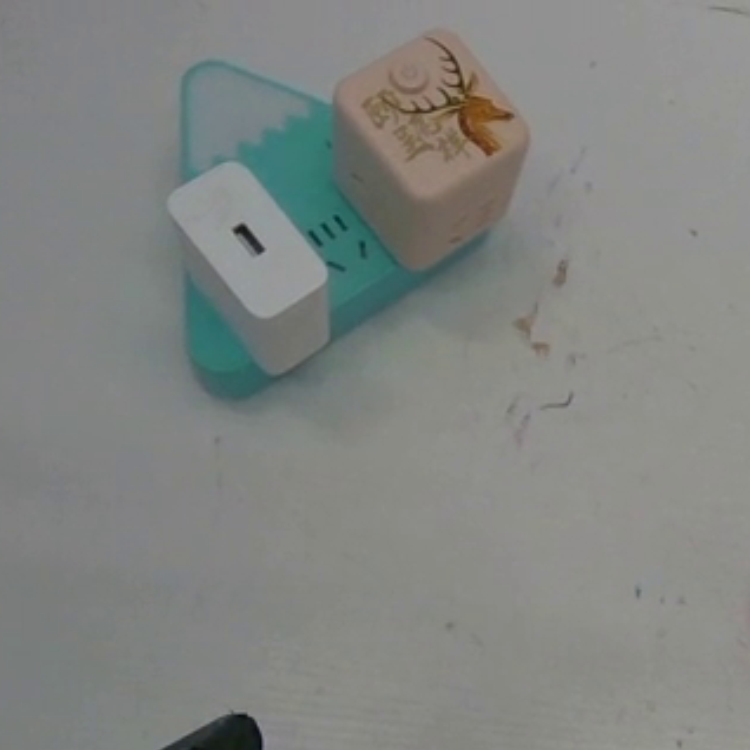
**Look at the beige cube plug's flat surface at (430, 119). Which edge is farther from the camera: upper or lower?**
Upper

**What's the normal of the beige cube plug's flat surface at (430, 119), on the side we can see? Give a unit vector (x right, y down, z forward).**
(0.02, -0.36, -0.93)

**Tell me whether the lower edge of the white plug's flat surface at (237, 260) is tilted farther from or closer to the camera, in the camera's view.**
Closer

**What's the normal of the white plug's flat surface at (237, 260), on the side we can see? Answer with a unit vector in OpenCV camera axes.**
(0.02, -0.34, -0.94)

